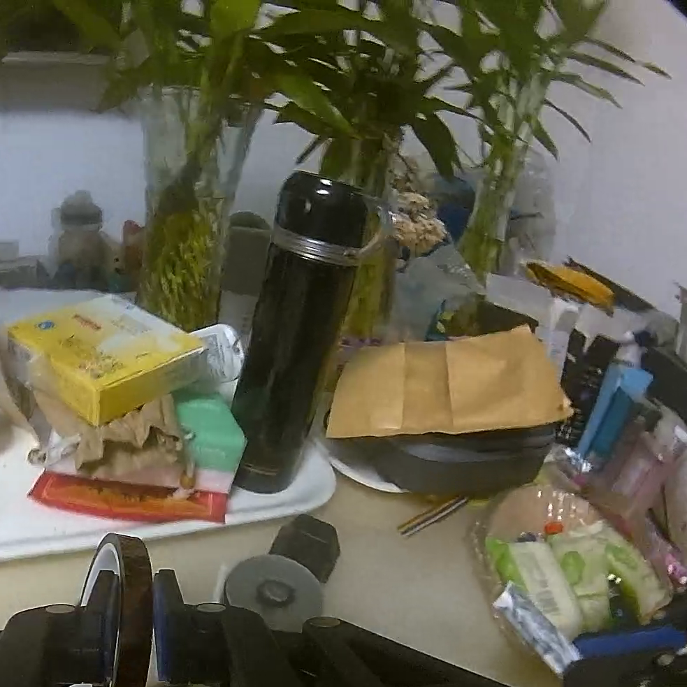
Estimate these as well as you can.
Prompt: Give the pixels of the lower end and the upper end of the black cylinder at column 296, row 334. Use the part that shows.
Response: column 257, row 492 and column 326, row 177

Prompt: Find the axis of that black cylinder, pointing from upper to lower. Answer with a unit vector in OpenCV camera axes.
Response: (-0.26, 0.91, 0.34)

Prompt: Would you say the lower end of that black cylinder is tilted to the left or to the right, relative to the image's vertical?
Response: to the left

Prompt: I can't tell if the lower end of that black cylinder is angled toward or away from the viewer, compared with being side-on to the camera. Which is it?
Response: away from the viewer

